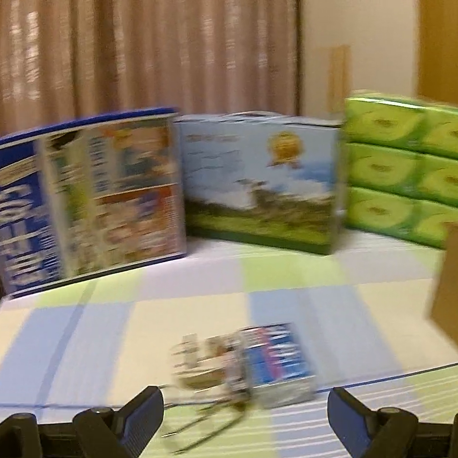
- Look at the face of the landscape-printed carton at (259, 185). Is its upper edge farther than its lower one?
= no
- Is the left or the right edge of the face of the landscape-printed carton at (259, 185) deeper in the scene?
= the left edge
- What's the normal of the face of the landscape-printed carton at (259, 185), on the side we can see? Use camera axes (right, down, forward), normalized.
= [-0.36, 0.37, -0.86]
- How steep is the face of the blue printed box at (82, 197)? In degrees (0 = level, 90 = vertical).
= 89 deg
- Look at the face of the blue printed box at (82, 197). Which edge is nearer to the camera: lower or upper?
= the upper edge
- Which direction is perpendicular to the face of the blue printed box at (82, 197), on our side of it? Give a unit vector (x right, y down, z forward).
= [0.40, 0.36, -0.84]
